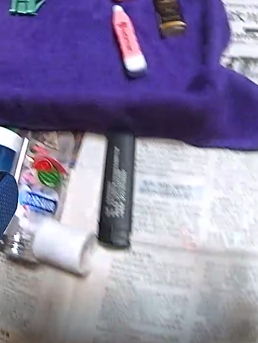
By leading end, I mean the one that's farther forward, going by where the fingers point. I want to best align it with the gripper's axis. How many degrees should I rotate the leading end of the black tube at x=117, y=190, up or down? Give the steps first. Ends: upper x=122, y=132; lower x=113, y=247
Axis, lower to upper (right, down, forward): x=0.06, y=-0.94, z=0.34
Fingers: x=0.05, y=-0.51, z=0.86
Result: turn it 39 degrees down
